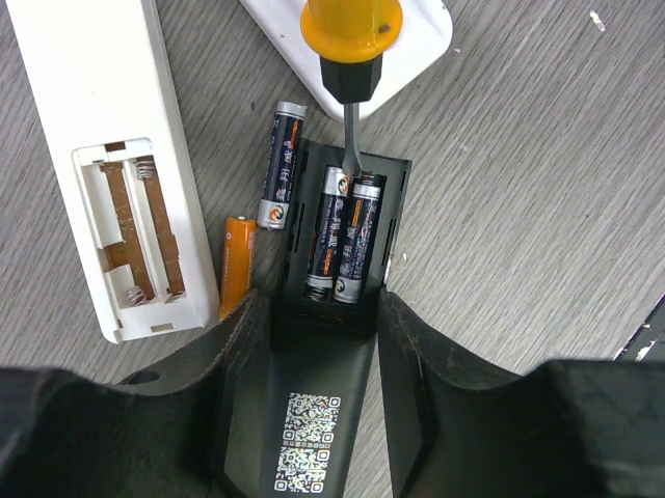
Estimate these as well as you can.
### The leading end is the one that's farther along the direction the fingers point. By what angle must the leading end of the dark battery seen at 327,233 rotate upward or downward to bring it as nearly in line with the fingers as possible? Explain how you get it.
Ends: upper 340,167; lower 315,299
Axis, lower to upper (right, down, forward): x=0.18, y=-0.97, z=-0.15
Fingers: x=-0.01, y=-0.77, z=0.64
Result: turn it down by 49 degrees

